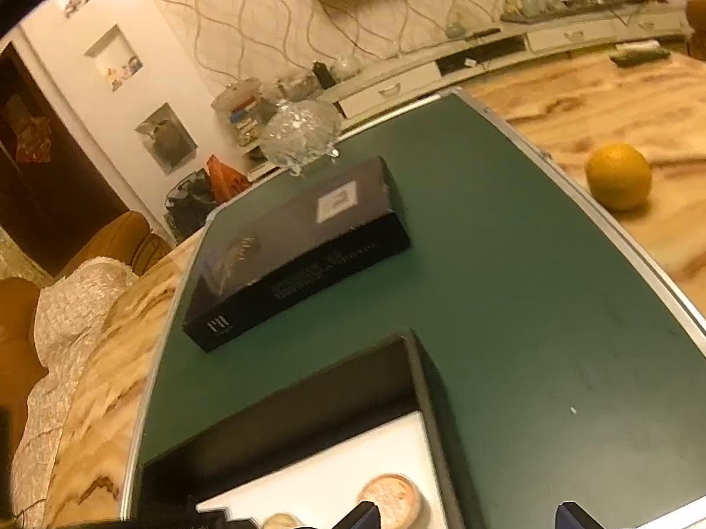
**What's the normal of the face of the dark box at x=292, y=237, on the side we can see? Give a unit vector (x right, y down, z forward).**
x=-0.47, y=-0.72, z=-0.51

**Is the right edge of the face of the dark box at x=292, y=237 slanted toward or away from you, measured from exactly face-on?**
Toward.

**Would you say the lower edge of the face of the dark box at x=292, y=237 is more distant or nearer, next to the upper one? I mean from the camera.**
Nearer.

